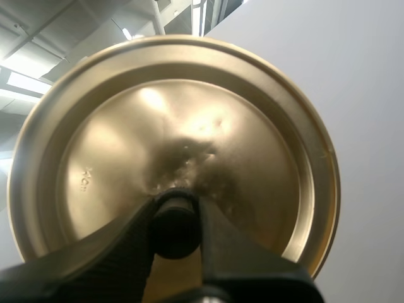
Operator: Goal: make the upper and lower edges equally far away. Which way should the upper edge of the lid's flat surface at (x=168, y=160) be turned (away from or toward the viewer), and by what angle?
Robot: turn it 4° away from the viewer
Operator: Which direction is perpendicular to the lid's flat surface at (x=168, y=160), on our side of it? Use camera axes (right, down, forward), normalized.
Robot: (0.03, 0.04, -1.00)
